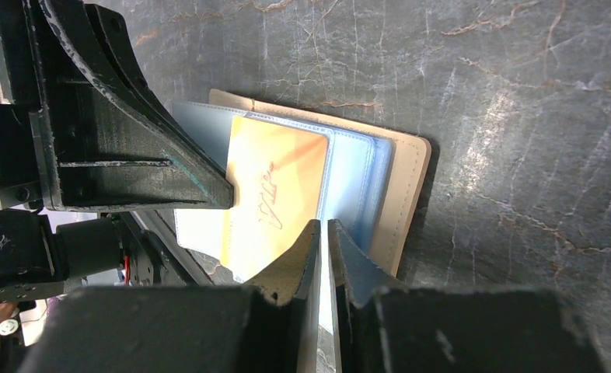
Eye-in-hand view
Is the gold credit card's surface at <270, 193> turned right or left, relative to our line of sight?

Left.

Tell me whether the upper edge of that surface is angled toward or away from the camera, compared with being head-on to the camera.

Toward.

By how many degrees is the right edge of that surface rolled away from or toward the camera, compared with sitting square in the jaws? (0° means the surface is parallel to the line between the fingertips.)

Toward by 31 degrees.

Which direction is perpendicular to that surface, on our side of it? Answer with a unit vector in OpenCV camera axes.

[-0.57, 0.17, -0.80]

